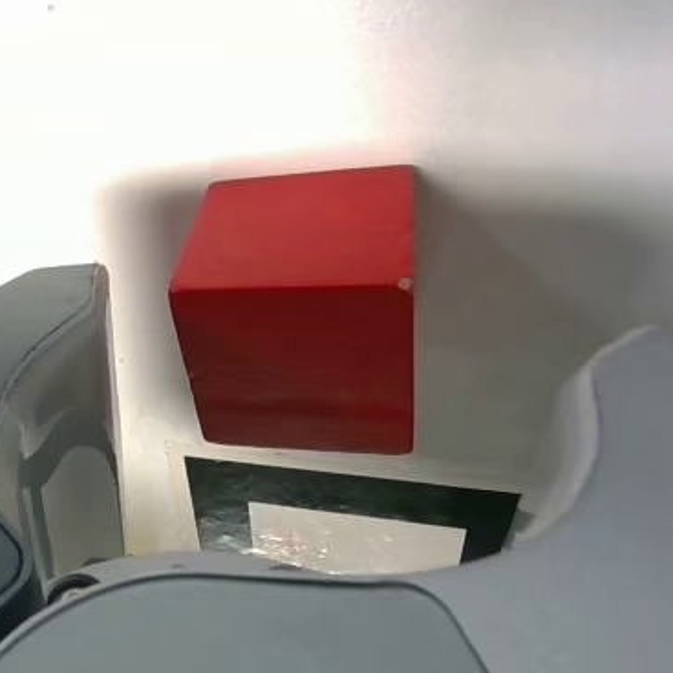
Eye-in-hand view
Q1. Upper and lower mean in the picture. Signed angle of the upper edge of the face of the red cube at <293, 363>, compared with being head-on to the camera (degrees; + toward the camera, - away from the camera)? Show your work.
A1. Normal (right, down, forward): [-0.04, 0.65, -0.76]
Result: 42

